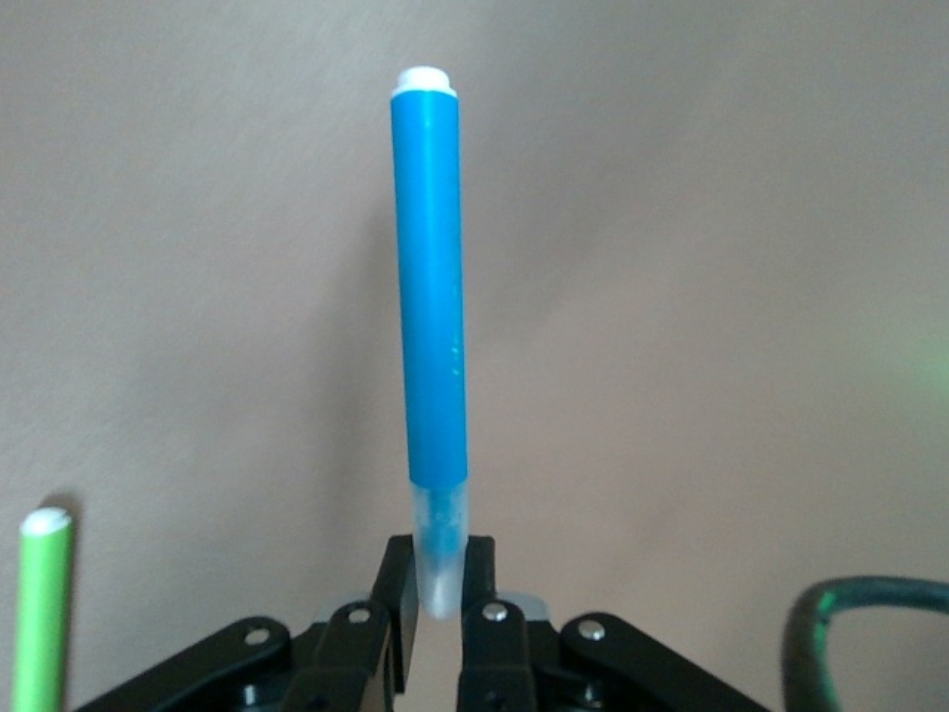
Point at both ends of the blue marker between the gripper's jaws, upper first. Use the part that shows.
<424, 67> and <443, 618>

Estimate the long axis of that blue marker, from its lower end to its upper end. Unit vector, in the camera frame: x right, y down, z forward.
[-0.02, -0.97, -0.25]

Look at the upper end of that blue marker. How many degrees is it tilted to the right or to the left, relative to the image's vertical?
2 degrees left

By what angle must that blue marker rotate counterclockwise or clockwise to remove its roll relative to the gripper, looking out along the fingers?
0 degrees

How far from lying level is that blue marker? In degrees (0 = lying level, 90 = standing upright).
1 degree

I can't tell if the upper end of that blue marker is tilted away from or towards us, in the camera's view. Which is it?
towards

